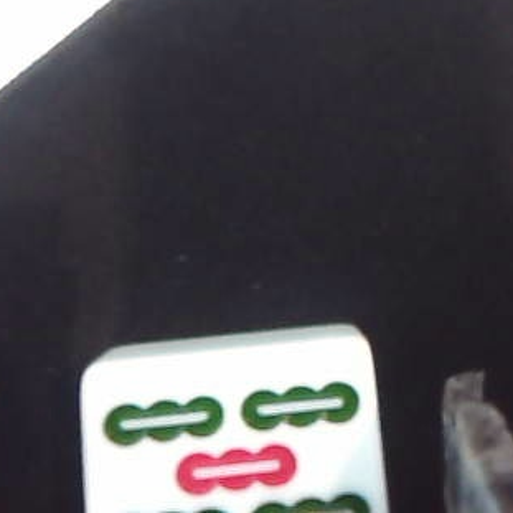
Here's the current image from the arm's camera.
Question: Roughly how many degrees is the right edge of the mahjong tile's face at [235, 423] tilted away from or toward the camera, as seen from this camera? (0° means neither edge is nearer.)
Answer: 2 degrees toward the camera

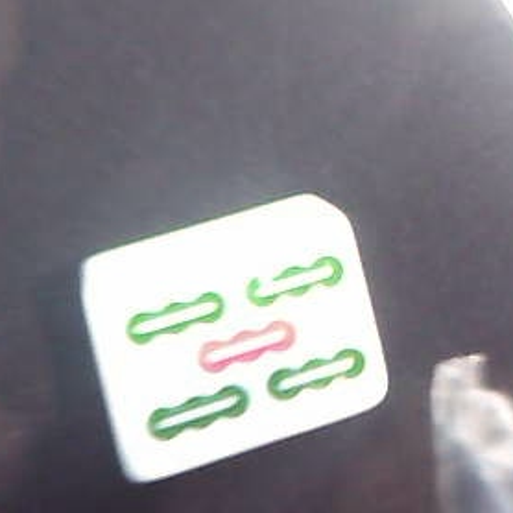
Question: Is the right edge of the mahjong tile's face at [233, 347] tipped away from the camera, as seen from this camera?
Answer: Yes

